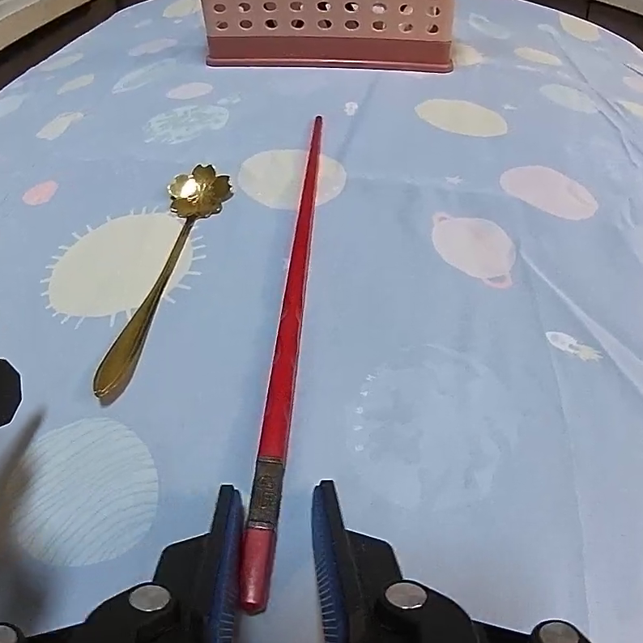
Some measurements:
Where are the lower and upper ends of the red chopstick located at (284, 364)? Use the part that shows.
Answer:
(248, 613) and (319, 116)
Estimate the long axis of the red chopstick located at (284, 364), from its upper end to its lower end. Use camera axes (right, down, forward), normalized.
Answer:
x=-0.06, y=0.73, z=-0.68
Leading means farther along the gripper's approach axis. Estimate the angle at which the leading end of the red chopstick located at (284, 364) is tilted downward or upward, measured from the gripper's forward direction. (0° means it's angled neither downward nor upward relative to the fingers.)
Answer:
39° up
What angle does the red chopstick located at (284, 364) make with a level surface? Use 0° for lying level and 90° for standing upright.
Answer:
1°
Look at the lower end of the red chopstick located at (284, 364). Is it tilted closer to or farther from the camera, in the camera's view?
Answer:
Closer
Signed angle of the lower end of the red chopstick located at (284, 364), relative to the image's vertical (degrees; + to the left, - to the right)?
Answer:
8
